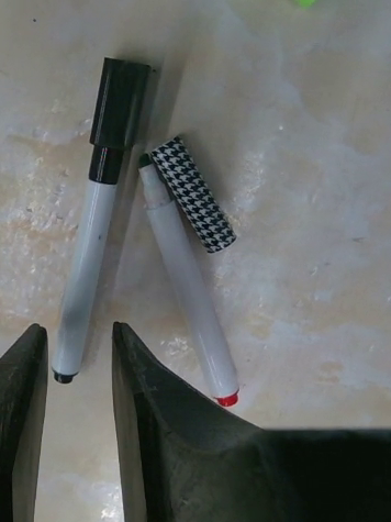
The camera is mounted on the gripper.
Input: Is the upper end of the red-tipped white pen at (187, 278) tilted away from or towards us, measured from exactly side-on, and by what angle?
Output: Towards by 23 deg.
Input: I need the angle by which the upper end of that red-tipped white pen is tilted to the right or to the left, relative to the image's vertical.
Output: Left by 20 deg.
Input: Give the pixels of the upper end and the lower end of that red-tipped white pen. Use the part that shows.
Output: (142, 155) and (233, 406)
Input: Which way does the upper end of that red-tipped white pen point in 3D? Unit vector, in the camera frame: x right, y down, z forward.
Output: x=-0.31, y=-0.89, z=-0.34
